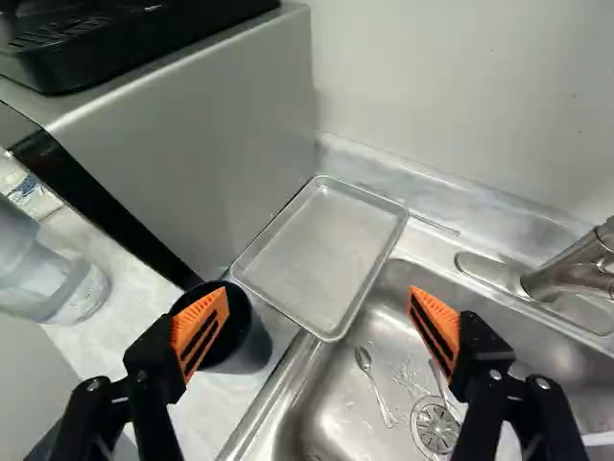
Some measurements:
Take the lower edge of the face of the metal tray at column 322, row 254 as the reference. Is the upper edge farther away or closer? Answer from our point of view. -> farther away
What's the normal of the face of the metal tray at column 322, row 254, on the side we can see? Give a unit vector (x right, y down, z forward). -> x=-0.08, y=-0.61, z=-0.79
